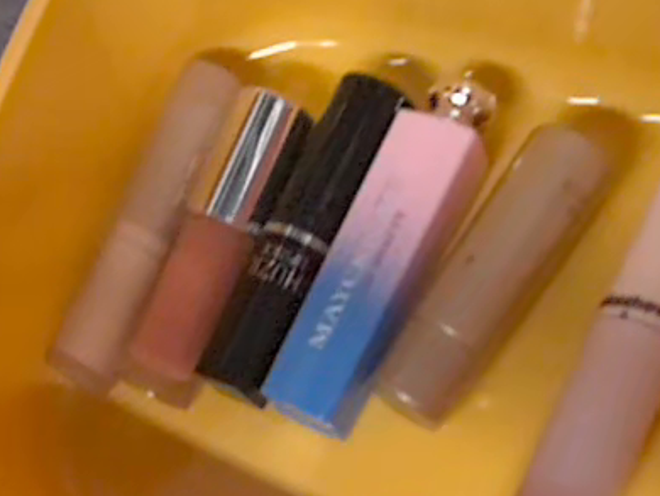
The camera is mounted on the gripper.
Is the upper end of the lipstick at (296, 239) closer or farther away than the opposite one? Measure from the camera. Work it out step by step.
Ends: upper (376, 76); lower (224, 386)
Axis, lower to upper (right, down, forward): (0.43, -0.87, 0.25)
Result: Farther away
